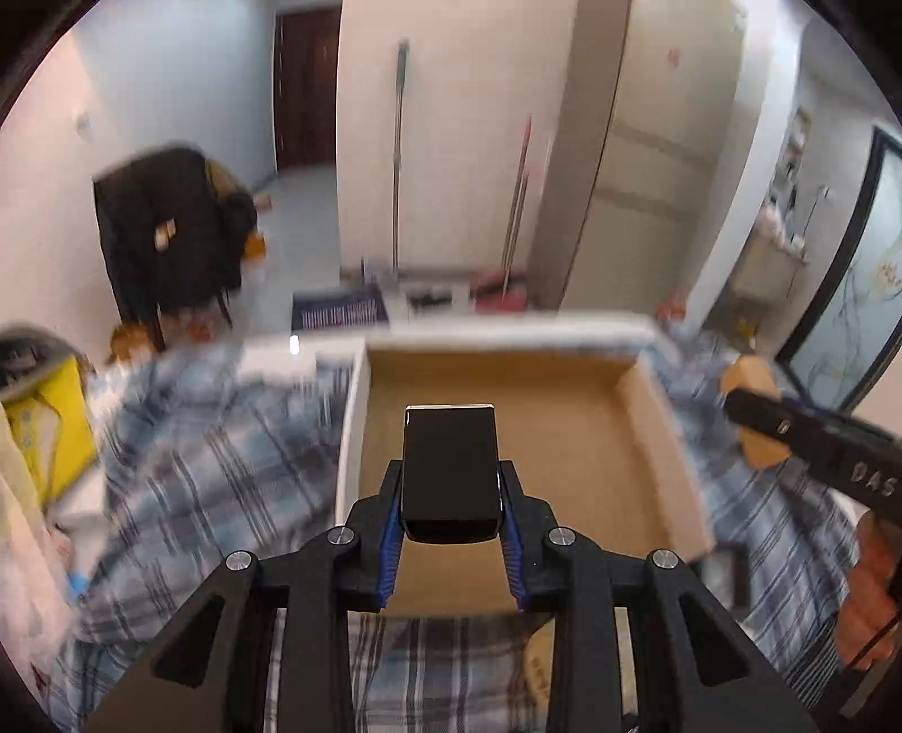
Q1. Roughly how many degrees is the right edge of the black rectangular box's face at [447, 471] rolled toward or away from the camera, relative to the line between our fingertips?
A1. 3 degrees toward the camera

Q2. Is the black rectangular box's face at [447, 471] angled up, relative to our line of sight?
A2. yes

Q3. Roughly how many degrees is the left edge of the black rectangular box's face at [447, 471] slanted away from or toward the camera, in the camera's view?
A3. 2 degrees away from the camera

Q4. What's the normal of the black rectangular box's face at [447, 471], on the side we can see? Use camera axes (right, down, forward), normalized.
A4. x=-0.03, y=-0.71, z=-0.70

